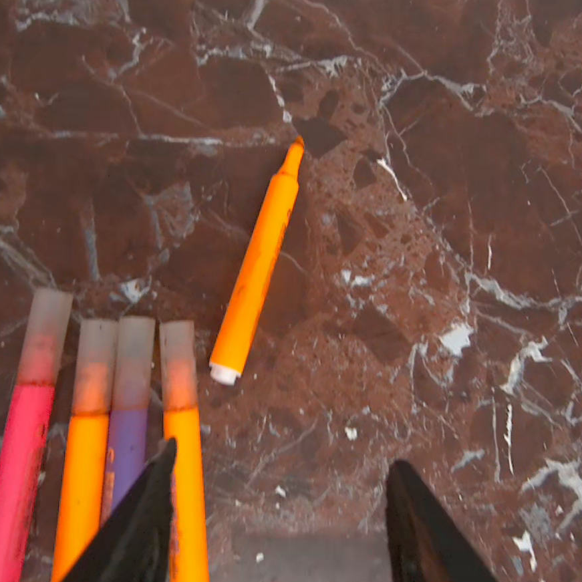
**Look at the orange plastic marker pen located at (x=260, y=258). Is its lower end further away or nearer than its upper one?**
Nearer.

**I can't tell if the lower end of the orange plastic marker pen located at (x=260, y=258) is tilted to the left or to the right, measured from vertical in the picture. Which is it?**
To the left.

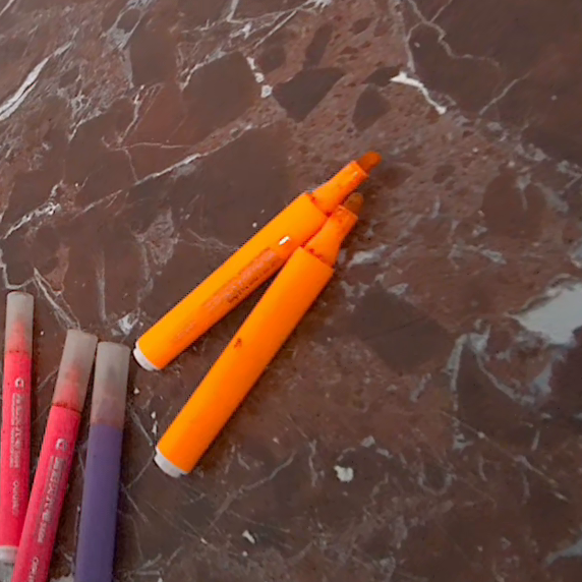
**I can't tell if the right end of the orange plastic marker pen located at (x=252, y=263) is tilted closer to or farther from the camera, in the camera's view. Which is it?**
Closer to the camera.

